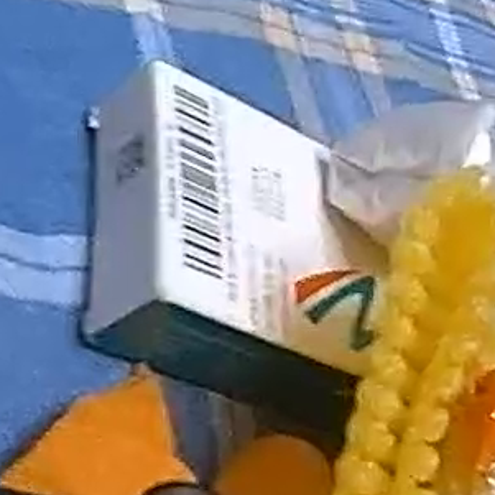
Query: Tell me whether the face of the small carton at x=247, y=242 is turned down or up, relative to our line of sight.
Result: up
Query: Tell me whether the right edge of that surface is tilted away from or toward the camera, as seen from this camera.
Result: away
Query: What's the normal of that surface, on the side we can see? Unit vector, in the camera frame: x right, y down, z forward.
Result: [0.68, -0.41, -0.60]
